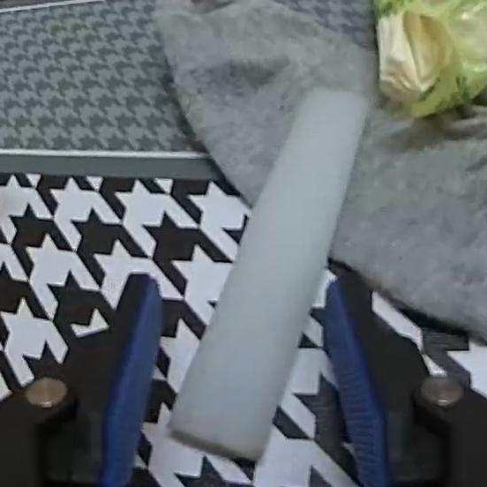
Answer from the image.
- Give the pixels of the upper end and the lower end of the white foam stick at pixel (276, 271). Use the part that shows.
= (335, 87) and (211, 451)
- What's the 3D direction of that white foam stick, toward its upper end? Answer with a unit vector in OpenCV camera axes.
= [0.32, -0.86, 0.41]
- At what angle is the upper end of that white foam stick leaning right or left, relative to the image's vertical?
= Right by 19°
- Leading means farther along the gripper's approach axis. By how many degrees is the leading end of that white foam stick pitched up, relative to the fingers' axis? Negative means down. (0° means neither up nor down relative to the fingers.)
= 40
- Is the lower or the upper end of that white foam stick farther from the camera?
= The upper end
